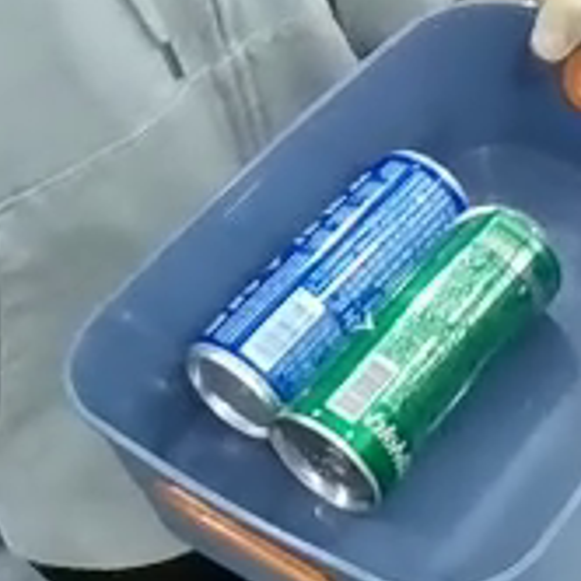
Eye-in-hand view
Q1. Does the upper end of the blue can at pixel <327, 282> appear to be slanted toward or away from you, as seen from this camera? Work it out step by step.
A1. Ends: upper <442, 165>; lower <216, 402>
Axis, lower to upper (right, down, forward): x=0.61, y=-0.66, z=0.45
Result: away

